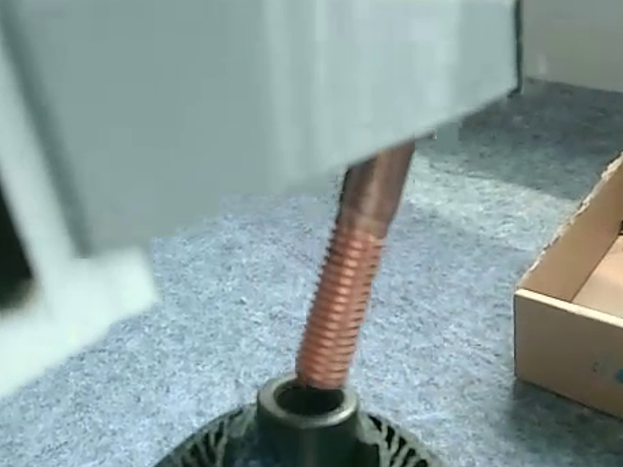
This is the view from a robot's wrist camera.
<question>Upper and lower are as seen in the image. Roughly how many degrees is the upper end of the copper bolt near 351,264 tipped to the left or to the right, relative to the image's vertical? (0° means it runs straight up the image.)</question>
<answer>to the right by 17 degrees</answer>
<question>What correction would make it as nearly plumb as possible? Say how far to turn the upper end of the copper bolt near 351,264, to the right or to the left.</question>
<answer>turn it to the left by 29 degrees</answer>
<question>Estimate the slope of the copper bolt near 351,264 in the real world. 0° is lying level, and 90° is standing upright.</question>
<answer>59 degrees</answer>
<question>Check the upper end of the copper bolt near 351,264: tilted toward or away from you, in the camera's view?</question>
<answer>toward me</answer>
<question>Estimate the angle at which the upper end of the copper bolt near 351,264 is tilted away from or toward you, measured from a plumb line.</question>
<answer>away from me by 14 degrees</answer>
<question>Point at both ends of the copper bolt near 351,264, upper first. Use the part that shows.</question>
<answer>390,136 and 314,388</answer>
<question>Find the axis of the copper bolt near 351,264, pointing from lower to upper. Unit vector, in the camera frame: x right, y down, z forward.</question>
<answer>x=0.25, y=-0.93, z=-0.28</answer>
